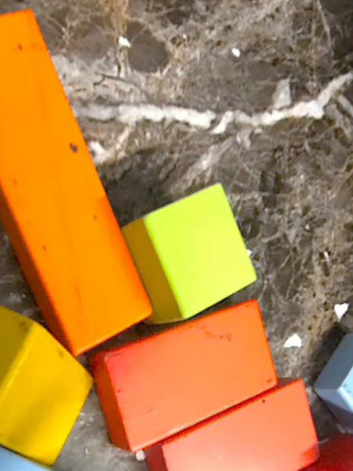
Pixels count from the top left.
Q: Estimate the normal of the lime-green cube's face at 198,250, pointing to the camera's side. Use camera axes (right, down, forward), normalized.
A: [0.46, -0.20, -0.87]
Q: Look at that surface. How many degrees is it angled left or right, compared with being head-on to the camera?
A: 30° right
